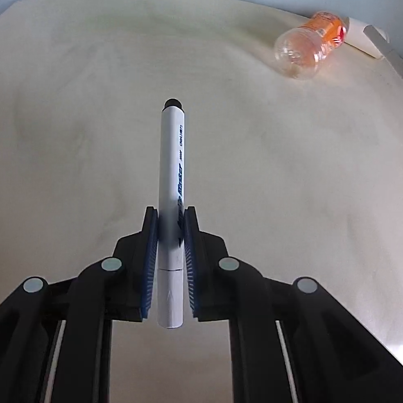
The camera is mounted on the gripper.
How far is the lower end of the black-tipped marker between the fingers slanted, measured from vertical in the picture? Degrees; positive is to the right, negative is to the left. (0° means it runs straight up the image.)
-1

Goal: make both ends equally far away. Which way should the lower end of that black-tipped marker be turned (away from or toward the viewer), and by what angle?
turn it 5 degrees away from the viewer

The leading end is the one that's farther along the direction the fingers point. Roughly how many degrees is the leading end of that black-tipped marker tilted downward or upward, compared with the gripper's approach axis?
59 degrees up

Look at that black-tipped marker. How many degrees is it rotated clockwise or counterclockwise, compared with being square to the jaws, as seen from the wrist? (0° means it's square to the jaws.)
0 degrees

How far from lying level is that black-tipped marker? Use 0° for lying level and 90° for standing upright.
13 degrees

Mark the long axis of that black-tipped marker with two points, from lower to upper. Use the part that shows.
(170, 328) and (172, 98)

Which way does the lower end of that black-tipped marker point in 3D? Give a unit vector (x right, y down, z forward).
x=0.01, y=0.99, z=-0.12

